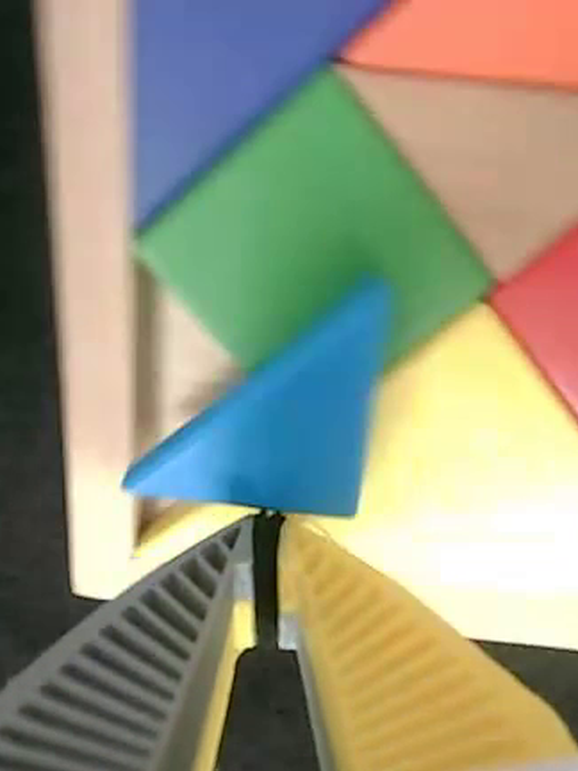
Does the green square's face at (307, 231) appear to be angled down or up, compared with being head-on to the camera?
down
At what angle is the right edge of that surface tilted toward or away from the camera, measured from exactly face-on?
toward by 3°
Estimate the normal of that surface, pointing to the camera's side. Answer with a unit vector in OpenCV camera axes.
(-0.07, 0.39, -0.92)
